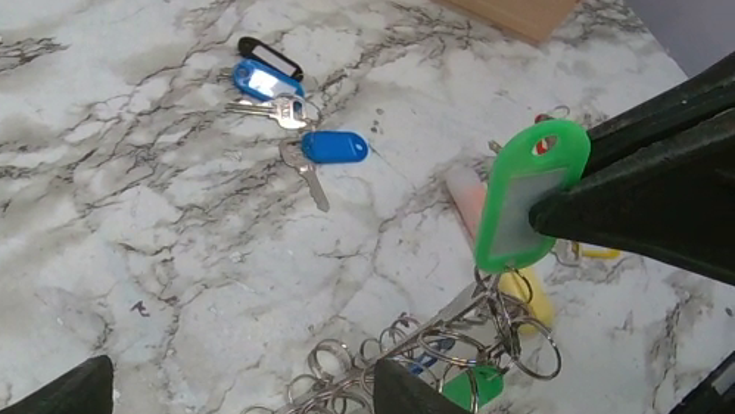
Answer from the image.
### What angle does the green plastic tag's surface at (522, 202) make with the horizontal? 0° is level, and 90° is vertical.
73 deg

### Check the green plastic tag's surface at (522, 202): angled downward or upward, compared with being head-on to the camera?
Downward

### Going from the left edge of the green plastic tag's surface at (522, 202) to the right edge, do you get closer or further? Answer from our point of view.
Further

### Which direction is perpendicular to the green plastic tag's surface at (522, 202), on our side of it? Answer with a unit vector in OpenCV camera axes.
[0.23, 0.66, -0.71]

